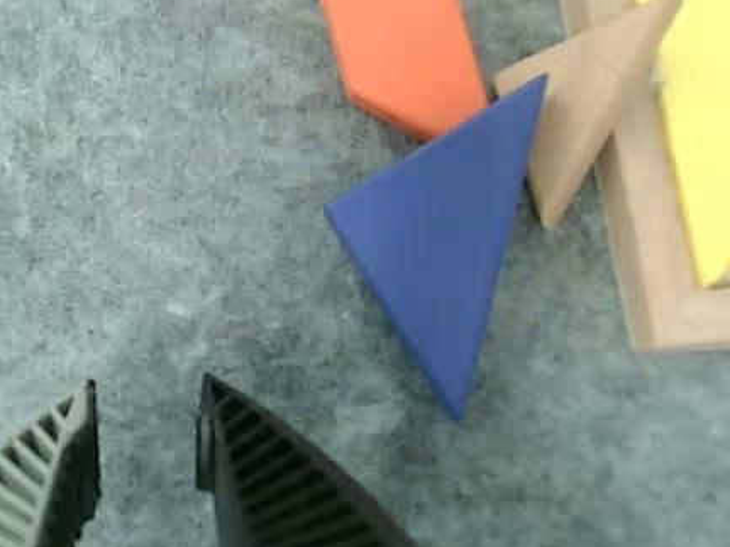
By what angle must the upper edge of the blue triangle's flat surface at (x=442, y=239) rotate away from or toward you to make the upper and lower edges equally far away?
turn it toward me by 8°
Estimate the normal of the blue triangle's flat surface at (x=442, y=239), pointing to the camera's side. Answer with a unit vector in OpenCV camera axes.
(0.05, -0.09, -0.99)
